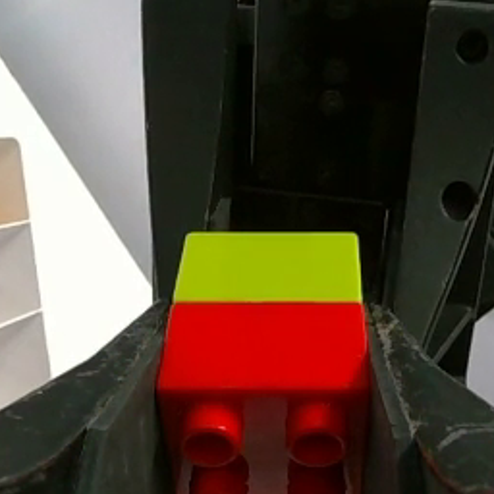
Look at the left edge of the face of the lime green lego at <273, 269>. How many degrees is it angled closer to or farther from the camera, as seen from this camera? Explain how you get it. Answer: Normal (right, down, forward): (-0.07, -0.77, -0.63)
Result: 4° farther.
